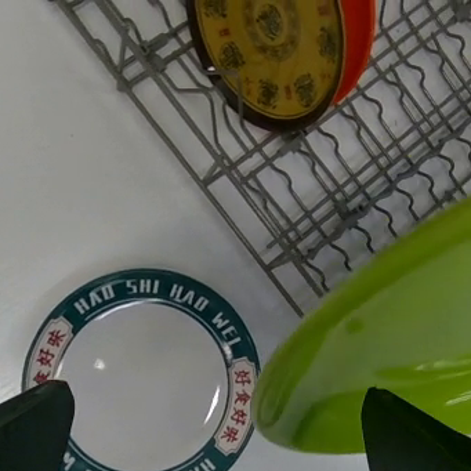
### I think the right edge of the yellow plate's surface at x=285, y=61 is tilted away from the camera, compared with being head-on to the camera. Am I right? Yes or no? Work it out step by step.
Normal (right, down, forward): (-0.69, 0.46, -0.56)
Result: no

